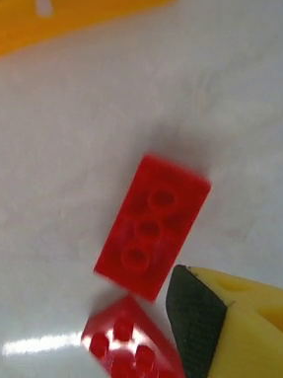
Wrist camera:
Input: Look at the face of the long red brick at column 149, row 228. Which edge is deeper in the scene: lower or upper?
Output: Lower.
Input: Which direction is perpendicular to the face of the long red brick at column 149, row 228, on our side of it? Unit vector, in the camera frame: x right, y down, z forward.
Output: x=-0.11, y=0.19, z=-0.97
